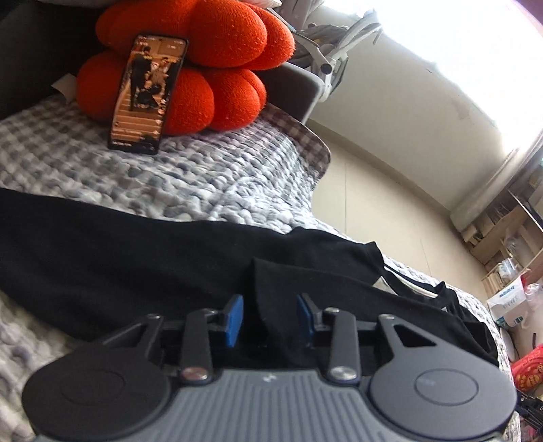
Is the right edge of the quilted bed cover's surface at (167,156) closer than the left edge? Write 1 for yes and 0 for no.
0
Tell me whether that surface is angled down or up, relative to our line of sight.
Up
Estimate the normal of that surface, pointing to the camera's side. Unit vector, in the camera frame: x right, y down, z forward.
(0.38, -0.72, -0.58)
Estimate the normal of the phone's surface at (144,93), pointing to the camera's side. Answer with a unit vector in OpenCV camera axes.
(0.26, 0.42, -0.87)
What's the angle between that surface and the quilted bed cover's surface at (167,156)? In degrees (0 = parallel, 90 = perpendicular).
73°
